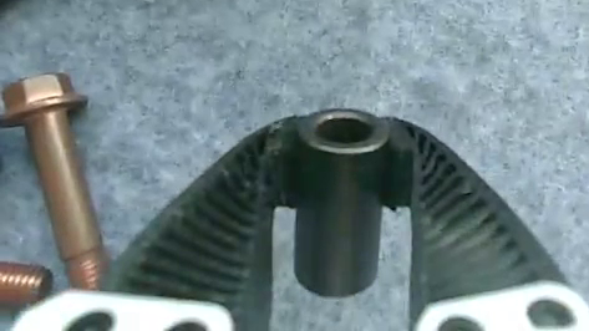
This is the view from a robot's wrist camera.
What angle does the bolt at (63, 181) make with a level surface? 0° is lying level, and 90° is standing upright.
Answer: 7°
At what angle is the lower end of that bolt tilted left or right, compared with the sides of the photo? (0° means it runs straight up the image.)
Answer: 16° right
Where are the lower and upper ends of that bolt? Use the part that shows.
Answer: (94, 290) and (33, 76)
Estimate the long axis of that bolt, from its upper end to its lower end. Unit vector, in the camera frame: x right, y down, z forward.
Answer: [0.32, 0.94, 0.10]
